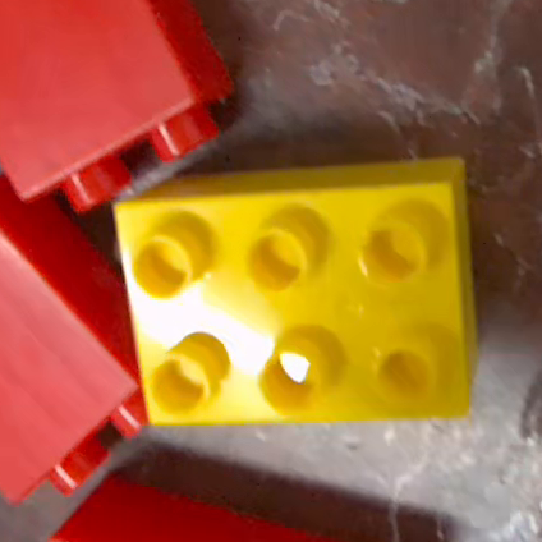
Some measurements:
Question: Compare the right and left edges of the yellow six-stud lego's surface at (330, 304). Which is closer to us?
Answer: right

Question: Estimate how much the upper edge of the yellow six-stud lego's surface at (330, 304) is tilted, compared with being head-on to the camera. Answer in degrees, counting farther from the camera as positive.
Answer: -19

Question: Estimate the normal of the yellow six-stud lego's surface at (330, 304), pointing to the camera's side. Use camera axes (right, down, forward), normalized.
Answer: [-0.29, 0.27, -0.92]

